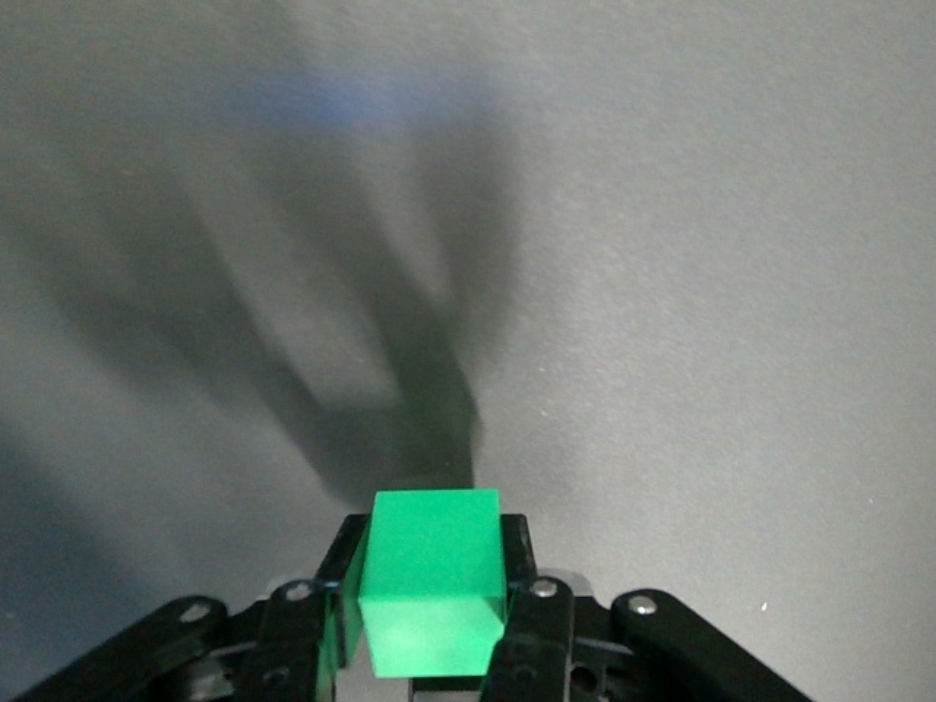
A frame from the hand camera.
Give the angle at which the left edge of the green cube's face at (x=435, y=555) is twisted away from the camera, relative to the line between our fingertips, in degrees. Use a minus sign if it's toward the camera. -2
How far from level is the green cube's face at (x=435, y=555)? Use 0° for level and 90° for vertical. 86°
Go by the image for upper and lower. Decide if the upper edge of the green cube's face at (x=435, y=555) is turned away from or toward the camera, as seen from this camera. away from the camera
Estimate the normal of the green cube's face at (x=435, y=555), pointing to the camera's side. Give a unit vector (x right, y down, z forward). x=0.01, y=-0.82, z=-0.57
